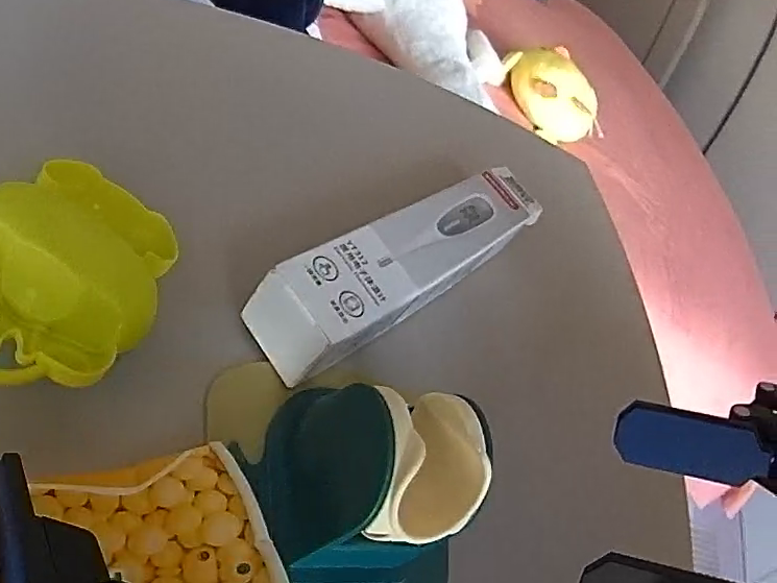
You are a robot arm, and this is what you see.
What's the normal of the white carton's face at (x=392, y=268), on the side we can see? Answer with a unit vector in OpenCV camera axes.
(0.54, -0.56, -0.63)
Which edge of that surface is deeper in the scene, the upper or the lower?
upper
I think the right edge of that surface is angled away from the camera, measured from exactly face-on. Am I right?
yes
